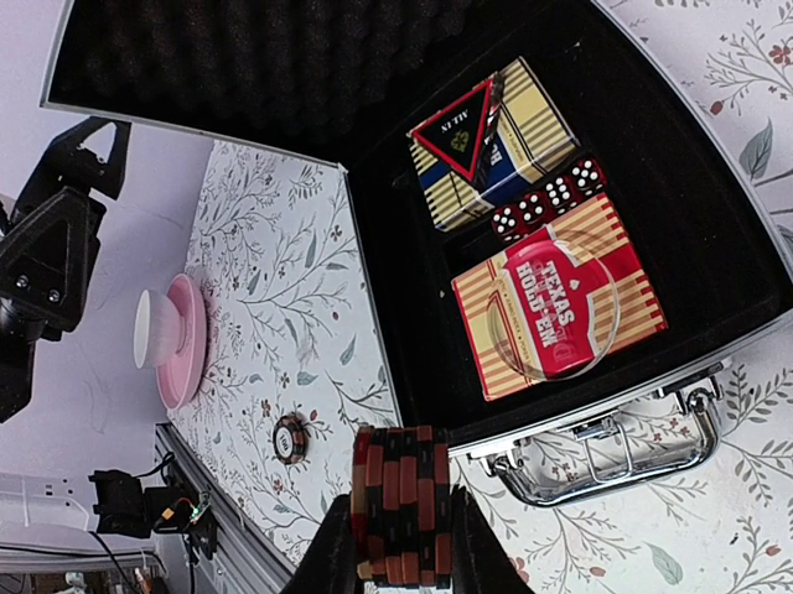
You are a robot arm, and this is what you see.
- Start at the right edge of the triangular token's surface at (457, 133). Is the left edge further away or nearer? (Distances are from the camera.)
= Further away.
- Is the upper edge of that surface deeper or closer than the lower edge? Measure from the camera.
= Deeper.
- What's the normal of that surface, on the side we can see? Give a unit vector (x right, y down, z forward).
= x=-0.69, y=-0.15, z=-0.71
